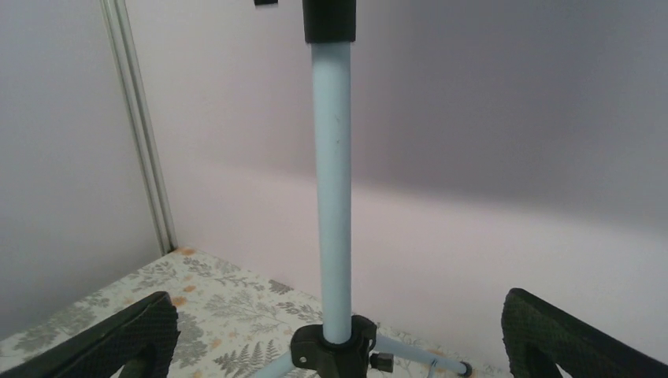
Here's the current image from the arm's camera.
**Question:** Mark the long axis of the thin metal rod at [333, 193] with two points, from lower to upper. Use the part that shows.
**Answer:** [338, 343] and [328, 43]

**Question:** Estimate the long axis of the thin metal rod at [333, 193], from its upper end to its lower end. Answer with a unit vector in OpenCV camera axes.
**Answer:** (0.03, 0.92, 0.40)

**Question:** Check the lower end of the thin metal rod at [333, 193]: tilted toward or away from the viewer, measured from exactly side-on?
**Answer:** away

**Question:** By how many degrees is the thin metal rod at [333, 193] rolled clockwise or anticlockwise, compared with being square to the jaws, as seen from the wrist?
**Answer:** 0°

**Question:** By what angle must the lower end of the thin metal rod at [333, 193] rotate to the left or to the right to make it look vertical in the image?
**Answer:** turn it 2° left

